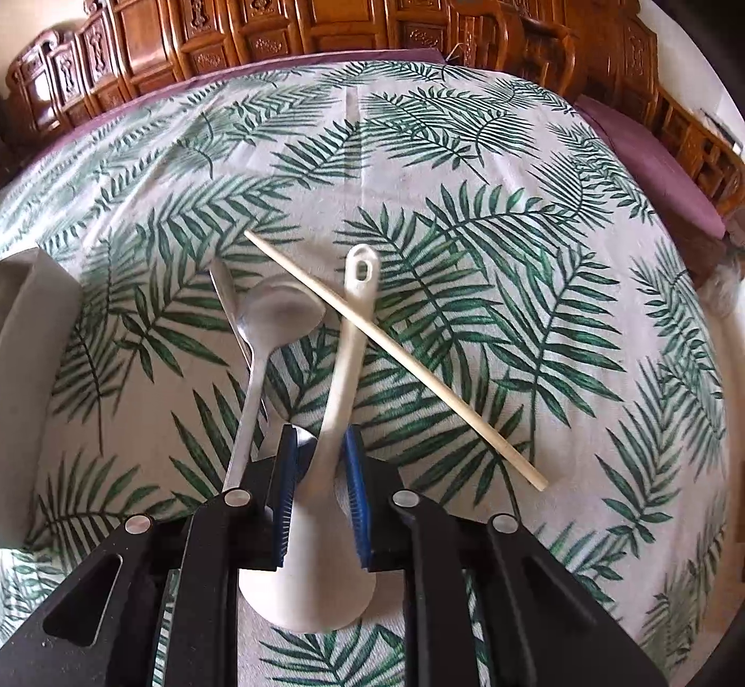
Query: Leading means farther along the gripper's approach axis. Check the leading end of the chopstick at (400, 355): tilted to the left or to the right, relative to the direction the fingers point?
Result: To the left
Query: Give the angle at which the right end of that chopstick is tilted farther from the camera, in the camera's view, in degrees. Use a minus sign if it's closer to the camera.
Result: -15
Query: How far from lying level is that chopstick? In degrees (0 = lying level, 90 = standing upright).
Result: 1°
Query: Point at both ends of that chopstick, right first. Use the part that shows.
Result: (546, 487) and (244, 232)
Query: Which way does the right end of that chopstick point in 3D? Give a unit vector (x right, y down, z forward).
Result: (0.74, 0.62, -0.27)
